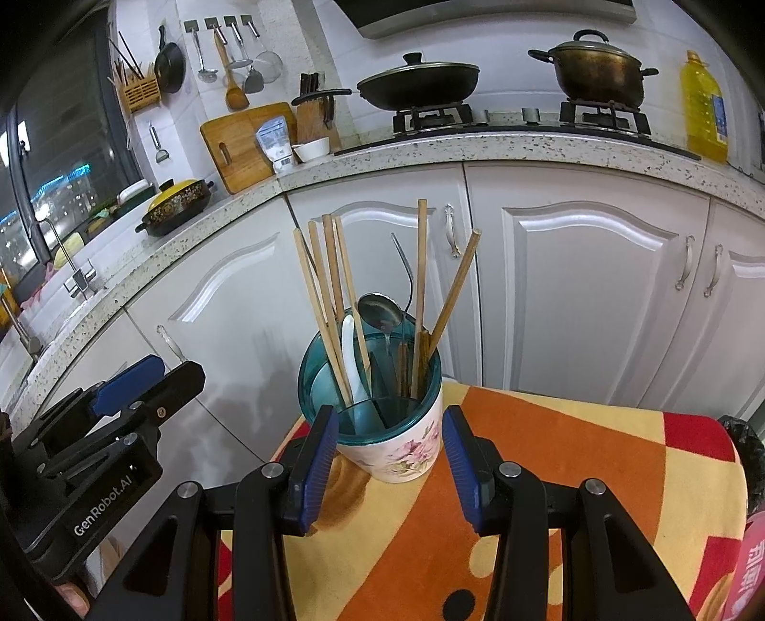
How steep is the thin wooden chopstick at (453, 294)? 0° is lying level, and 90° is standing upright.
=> 65 degrees
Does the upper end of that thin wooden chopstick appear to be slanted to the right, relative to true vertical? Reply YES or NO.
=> YES
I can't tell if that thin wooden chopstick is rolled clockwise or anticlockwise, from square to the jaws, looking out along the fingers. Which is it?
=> clockwise
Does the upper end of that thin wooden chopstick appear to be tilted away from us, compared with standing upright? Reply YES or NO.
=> NO
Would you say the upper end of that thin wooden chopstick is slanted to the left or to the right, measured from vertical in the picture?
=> to the right
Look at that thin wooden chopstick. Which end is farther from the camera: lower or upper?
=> the lower end
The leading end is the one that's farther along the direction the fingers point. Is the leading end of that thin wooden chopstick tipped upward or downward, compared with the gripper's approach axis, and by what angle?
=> 52 degrees downward
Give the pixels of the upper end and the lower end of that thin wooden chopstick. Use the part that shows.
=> (478, 230) and (426, 358)
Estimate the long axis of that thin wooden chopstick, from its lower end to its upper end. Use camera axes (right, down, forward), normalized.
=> [0.12, -0.67, -0.73]
